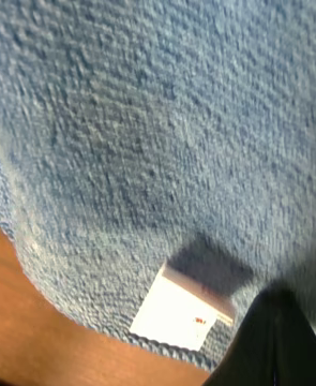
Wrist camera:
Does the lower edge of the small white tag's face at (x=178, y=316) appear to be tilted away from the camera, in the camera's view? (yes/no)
yes

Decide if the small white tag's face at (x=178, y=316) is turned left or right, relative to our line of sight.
left

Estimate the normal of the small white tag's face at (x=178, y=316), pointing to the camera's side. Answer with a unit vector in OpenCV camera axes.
x=-0.43, y=0.50, z=-0.76

